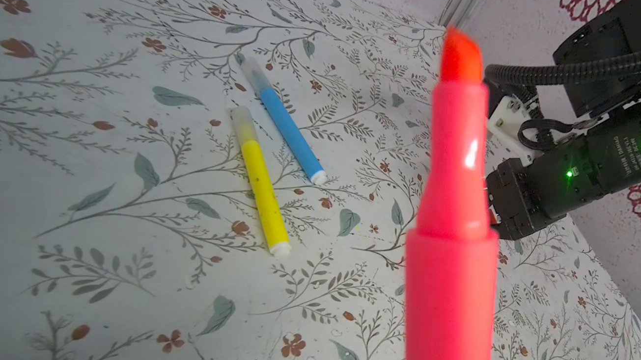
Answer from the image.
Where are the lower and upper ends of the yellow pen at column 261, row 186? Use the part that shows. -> column 282, row 256 and column 237, row 106
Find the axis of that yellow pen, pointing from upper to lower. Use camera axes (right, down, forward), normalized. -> [0.25, 0.78, -0.58]
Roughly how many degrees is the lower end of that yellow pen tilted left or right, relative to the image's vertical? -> Right by 17 degrees.
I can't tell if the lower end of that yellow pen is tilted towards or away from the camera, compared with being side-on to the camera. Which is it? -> Towards.
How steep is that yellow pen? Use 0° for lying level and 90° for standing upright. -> 0 degrees.
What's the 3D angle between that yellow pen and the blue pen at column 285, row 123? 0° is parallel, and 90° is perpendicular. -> 11 degrees.
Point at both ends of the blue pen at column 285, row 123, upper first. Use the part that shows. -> column 242, row 52 and column 321, row 183
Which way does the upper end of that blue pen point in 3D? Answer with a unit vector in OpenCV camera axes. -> [-0.44, -0.74, 0.51]
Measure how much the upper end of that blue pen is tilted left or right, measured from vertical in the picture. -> Left by 31 degrees.
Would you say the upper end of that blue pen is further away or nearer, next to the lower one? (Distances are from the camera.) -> Further away.
